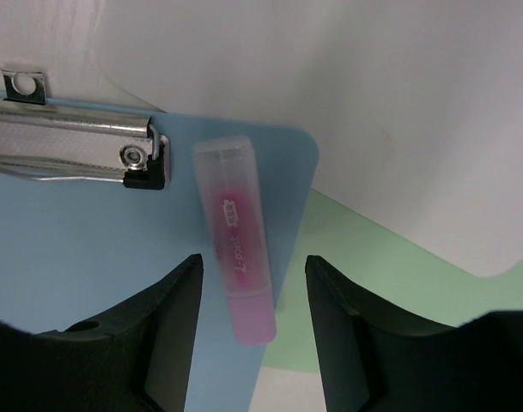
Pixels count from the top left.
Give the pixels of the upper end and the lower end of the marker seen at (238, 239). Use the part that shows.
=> (221, 138) and (257, 345)
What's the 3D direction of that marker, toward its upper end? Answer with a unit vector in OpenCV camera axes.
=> x=-0.11, y=-0.87, z=-0.47
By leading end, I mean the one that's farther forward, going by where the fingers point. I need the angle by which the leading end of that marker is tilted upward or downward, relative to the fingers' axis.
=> Upward by 71°
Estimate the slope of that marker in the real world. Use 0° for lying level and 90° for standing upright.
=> 9°
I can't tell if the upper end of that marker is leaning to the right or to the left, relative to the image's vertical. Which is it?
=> To the left
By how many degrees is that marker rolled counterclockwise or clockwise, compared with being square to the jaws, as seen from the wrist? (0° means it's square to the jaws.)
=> Counterclockwise by 7°
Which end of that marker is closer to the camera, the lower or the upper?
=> The upper end
